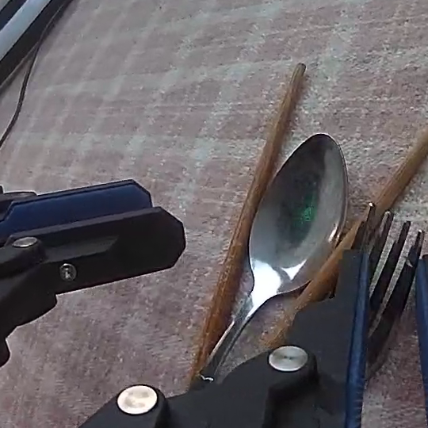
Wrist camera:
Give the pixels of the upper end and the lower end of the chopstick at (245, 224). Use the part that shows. (302, 63) and (197, 386)
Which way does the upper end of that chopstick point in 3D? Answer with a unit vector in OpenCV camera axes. x=0.33, y=-0.91, z=0.26
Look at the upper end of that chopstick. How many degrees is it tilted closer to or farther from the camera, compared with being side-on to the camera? farther by 17 degrees
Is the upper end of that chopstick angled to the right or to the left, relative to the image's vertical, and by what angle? right by 18 degrees
